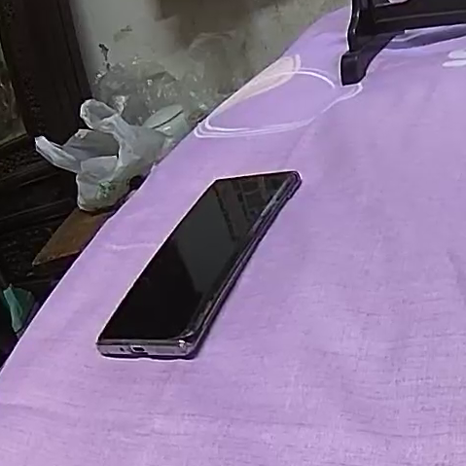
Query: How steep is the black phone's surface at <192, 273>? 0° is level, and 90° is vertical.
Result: 2 degrees.
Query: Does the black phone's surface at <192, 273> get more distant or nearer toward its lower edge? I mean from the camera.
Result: Nearer.
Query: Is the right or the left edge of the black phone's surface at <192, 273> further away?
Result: The left edge.
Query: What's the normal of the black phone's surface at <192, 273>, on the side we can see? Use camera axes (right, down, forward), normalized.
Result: (-0.35, -0.80, -0.48)
